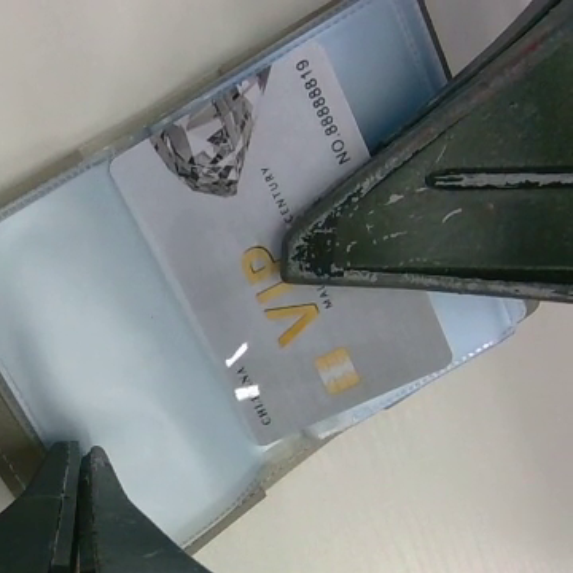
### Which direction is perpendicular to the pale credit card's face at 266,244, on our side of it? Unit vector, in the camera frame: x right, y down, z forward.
(0.29, 0.02, -0.96)

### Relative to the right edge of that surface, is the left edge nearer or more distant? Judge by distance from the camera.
nearer

